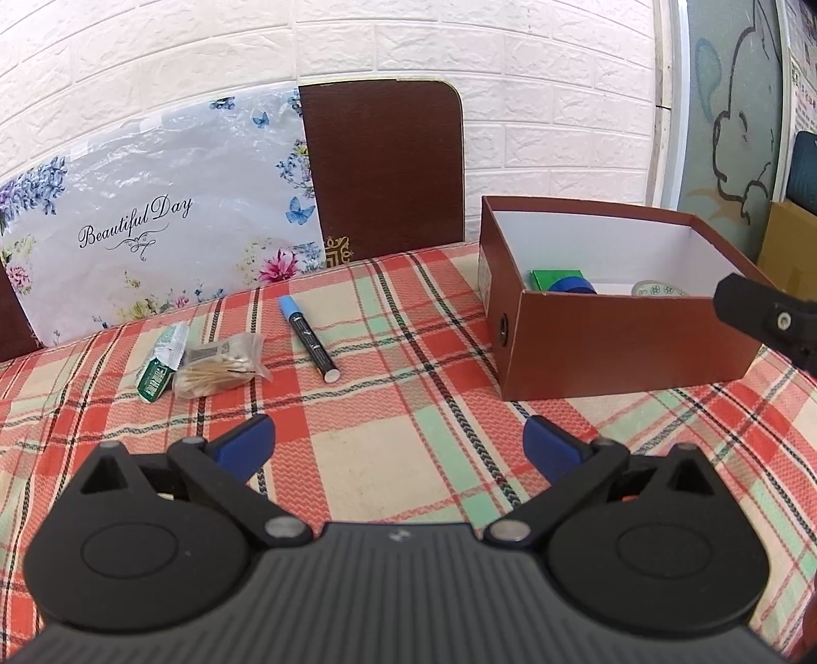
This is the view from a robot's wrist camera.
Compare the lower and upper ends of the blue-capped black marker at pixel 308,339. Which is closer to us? Lower.
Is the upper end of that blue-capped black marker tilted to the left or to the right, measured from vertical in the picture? Left.
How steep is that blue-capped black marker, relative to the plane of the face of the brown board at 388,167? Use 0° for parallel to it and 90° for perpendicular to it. 75°.
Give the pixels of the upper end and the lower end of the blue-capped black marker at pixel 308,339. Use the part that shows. 281,296 and 336,381
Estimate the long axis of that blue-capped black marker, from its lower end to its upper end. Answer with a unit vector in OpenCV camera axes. (-0.54, -0.53, 0.65)
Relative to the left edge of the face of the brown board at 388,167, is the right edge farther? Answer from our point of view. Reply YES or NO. YES
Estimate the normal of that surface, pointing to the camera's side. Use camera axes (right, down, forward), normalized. (0.34, 0.49, -0.80)
